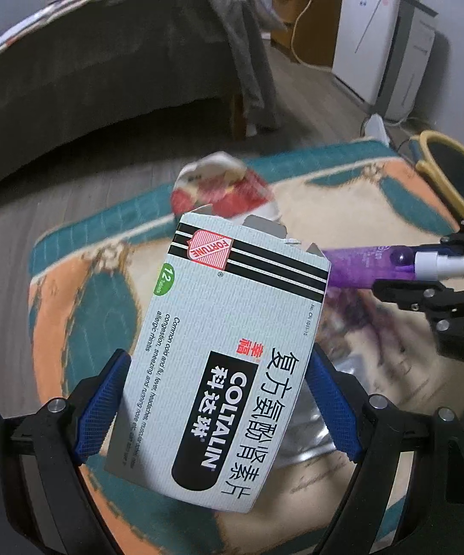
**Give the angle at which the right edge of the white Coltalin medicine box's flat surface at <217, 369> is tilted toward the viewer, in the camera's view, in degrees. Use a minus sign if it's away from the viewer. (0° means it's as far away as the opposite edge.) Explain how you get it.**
Normal (right, down, forward): x=0.11, y=-0.27, z=-0.96
Result: -3

